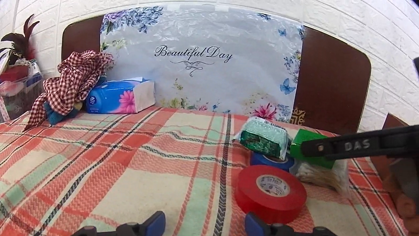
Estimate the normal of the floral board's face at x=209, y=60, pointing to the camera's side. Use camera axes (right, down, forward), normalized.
(-0.09, 0.26, -0.96)
